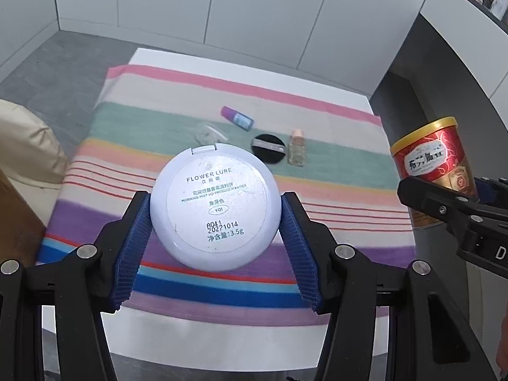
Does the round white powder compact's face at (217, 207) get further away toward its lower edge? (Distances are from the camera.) No.
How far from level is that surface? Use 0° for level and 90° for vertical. 16 deg.
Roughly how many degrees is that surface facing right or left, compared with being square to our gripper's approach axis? 2 deg right.
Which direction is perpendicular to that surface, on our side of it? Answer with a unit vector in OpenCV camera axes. x=0.18, y=-0.23, z=-0.96
